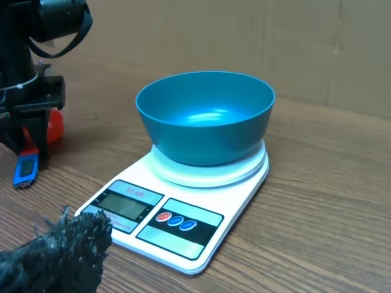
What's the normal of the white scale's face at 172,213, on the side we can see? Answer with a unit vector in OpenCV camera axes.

x=-0.11, y=-0.80, z=-0.59

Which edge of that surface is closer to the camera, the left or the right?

Right

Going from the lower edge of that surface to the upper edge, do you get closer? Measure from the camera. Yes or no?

No

